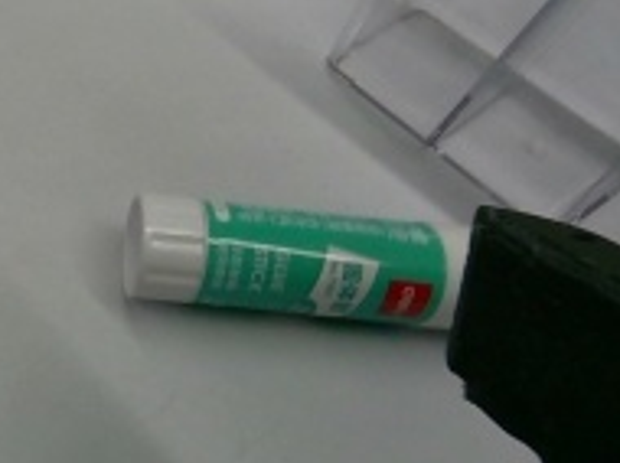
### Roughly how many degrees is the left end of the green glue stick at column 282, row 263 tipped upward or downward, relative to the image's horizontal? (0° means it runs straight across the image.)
7° up

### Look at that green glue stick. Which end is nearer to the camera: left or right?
left

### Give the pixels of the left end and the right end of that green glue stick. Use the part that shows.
column 125, row 244 and column 464, row 284

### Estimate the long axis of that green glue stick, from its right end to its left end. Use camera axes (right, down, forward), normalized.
x=-0.91, y=-0.10, z=-0.40

